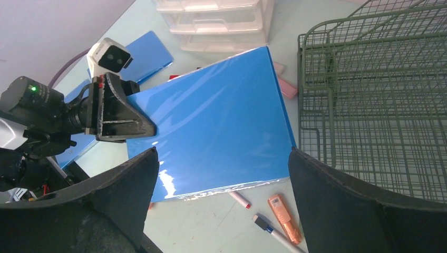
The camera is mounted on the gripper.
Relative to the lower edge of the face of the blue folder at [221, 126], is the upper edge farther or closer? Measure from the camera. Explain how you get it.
Normal (right, down, forward): (-0.35, -0.14, -0.92)
Result: Farther.
